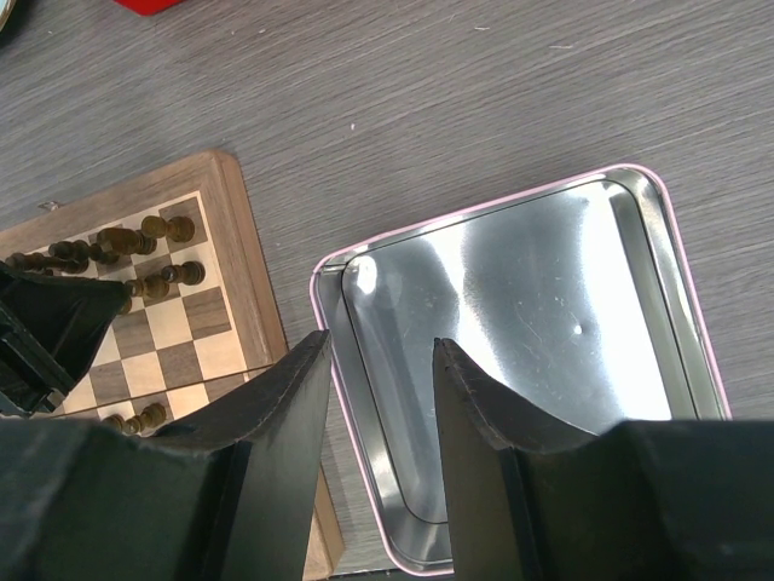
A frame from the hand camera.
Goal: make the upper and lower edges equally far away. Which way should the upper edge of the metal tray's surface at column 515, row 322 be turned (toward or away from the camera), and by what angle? Turn it 8° away from the camera.
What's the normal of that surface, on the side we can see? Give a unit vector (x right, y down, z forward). (-0.25, 0.08, -0.97)
